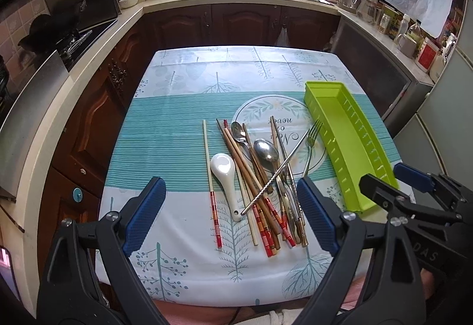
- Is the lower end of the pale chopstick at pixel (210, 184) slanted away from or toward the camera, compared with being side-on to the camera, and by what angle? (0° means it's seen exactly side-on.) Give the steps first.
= Ends: lower (220, 248); upper (203, 119)
Axis, upper to lower (right, down, forward): x=0.18, y=0.88, z=-0.43
Result: 23 degrees toward the camera
